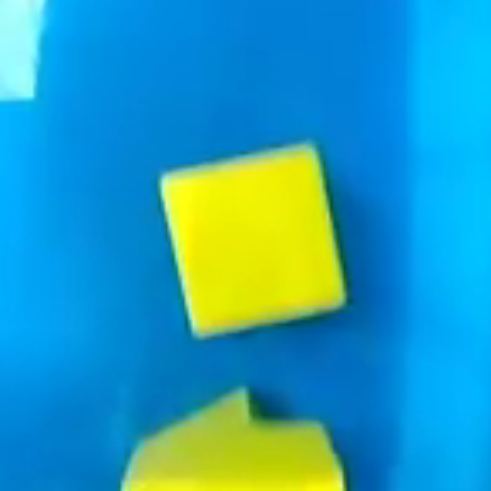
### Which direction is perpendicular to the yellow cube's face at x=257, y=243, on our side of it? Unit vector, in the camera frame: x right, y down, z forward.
(0.02, 0.11, -0.99)

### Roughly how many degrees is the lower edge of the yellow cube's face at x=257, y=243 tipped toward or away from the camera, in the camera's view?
Away from the camera by 6°

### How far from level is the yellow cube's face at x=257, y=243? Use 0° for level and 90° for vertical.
3°

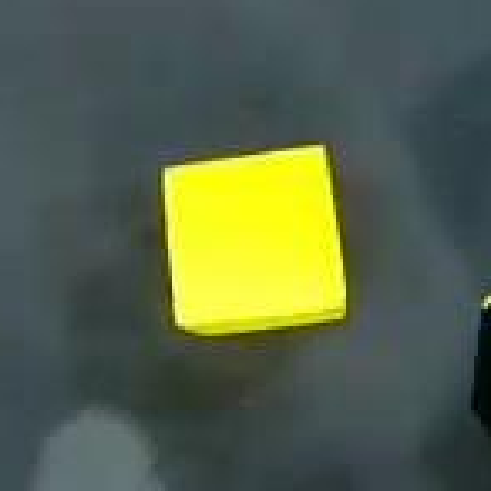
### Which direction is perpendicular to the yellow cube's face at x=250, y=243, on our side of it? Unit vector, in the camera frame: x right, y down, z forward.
(-0.08, -0.15, -0.99)

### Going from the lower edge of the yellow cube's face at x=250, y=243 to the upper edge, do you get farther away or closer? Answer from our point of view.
Farther away

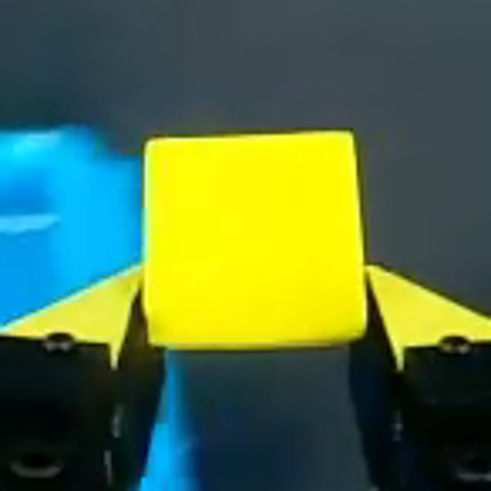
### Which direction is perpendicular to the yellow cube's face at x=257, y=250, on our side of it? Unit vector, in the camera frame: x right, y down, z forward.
(0.00, 0.02, -1.00)

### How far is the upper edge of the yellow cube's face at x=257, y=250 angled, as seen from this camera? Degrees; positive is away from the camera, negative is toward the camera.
-2

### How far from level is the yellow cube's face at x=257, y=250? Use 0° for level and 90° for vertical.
10°

